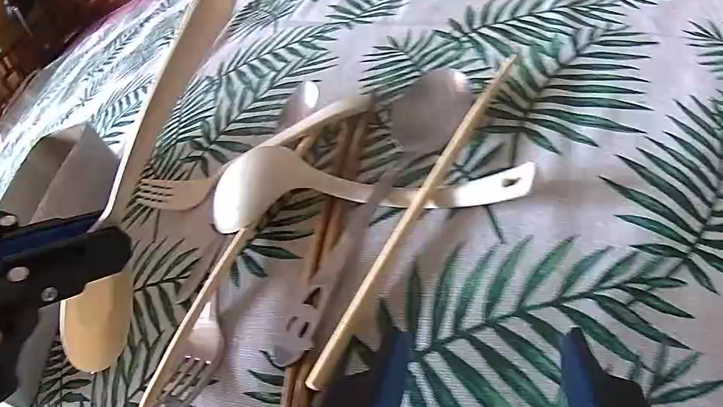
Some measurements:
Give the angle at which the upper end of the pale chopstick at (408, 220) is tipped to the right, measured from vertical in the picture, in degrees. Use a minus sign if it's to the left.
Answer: 32
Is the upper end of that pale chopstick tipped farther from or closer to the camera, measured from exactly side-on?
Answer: farther
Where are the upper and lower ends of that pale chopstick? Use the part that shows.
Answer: (514, 56) and (309, 389)
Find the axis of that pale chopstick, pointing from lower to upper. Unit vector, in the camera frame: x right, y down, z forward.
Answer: x=0.53, y=-0.78, z=0.34
